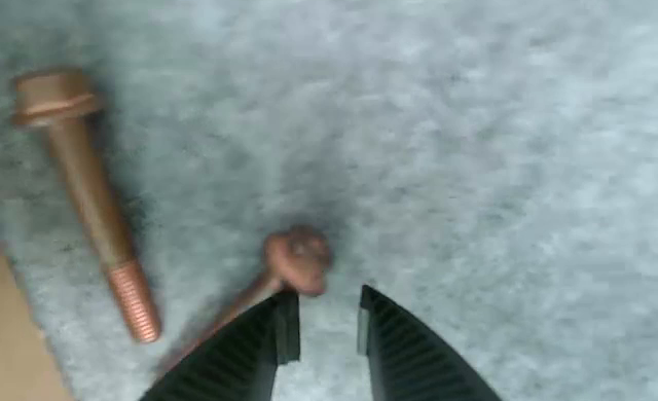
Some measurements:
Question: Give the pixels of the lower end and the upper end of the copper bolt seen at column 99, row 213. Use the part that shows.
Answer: column 150, row 341 and column 42, row 71

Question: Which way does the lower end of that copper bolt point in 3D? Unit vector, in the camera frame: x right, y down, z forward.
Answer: x=0.11, y=0.88, z=0.45

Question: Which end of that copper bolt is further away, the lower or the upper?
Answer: the lower end

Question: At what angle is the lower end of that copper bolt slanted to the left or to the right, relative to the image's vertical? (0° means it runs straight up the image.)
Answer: 22° to the right

